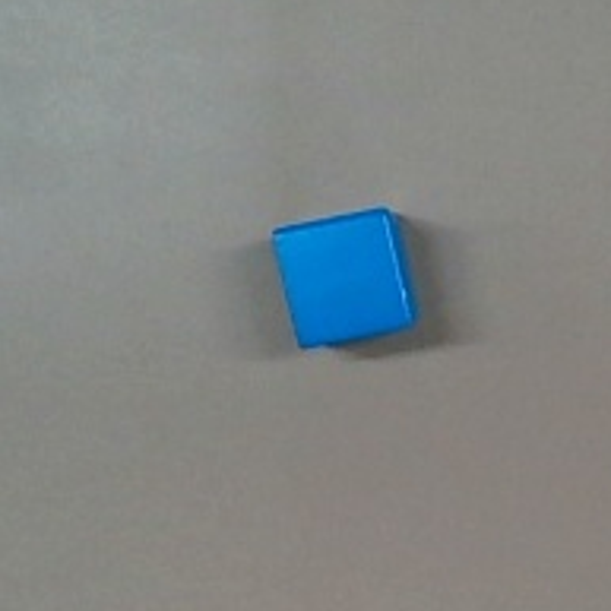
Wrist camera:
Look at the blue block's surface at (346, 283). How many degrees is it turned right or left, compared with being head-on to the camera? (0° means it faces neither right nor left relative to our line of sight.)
6° left
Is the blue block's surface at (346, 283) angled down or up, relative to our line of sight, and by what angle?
1° down
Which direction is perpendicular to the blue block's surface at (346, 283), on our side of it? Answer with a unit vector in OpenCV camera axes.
x=-0.13, y=0.04, z=-0.99
